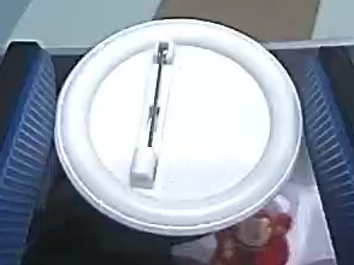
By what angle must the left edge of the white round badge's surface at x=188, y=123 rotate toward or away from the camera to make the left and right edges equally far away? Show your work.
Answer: Normal (right, down, forward): [0.01, -0.46, -0.89]
Result: turn it away from the camera by 1°
